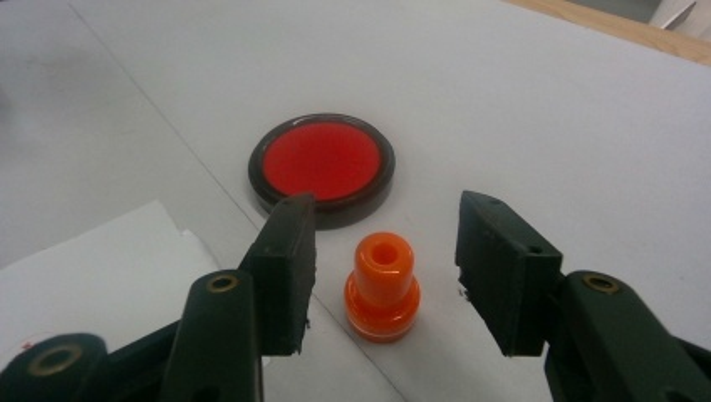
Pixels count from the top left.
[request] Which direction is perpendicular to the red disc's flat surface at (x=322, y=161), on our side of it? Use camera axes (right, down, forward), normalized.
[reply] [-0.02, -0.66, -0.75]
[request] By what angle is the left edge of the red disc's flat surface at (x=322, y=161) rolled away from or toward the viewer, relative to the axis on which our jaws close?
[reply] away from the viewer by 2°
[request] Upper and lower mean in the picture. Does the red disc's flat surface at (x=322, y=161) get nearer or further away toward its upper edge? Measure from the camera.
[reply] further away
